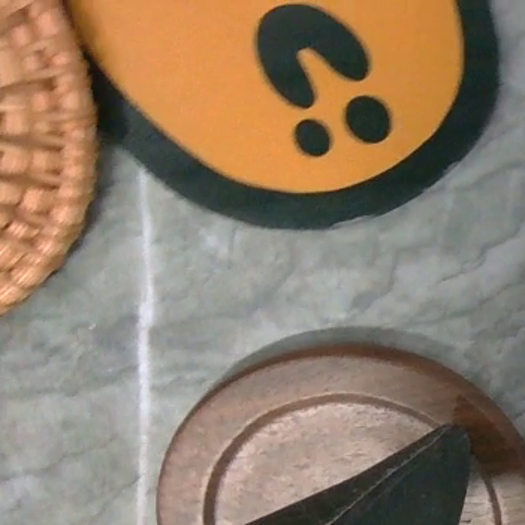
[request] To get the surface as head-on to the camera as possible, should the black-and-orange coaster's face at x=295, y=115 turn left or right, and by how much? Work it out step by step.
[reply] Normal (right, down, forward): x=-0.37, y=0.16, z=-0.91
Result: Turn it 19 degrees right.
